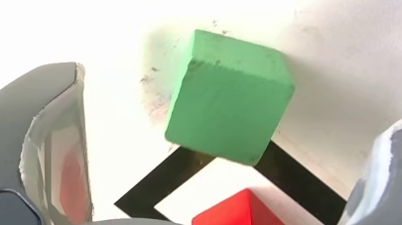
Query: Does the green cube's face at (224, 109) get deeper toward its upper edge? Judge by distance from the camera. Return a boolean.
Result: false
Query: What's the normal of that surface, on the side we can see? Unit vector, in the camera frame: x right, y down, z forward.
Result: [0.01, 0.45, -0.89]
